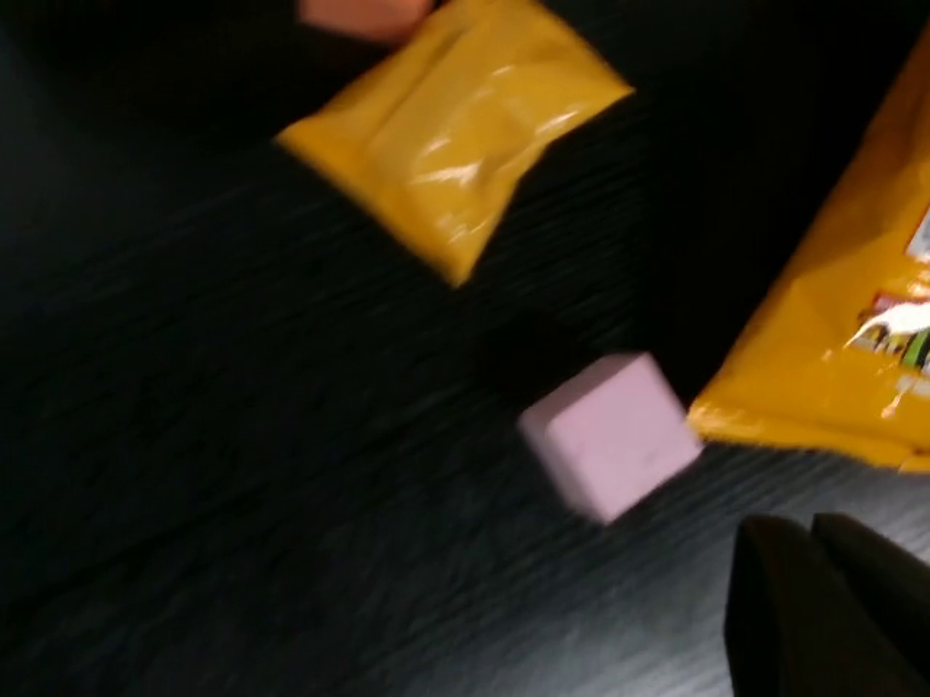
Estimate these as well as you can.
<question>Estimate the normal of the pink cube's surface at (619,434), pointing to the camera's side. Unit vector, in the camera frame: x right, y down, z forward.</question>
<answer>[0.18, -0.08, -0.98]</answer>
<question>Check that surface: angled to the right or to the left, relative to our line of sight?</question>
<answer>right</answer>
